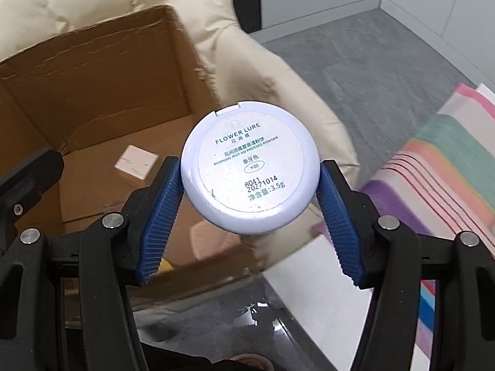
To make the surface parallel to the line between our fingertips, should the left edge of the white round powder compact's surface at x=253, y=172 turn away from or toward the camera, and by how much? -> Turn it 1 deg toward the camera.
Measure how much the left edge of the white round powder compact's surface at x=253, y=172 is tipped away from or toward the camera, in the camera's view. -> 0 deg.
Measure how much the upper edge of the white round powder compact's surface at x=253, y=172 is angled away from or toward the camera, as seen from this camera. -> 16 deg away from the camera.
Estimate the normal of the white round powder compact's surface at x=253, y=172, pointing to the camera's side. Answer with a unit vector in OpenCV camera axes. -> (-0.01, -0.23, -0.97)
